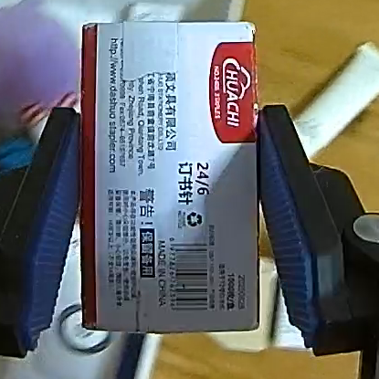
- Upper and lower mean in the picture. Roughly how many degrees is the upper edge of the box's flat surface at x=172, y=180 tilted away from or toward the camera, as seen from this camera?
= toward by 3 deg
